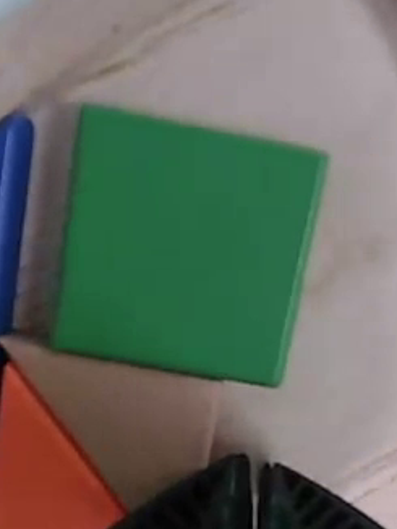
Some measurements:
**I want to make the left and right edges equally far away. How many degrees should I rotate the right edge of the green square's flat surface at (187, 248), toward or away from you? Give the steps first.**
Normal (right, down, forward): x=-0.07, y=0.09, z=-0.99
Result: turn it 5 degrees away from me

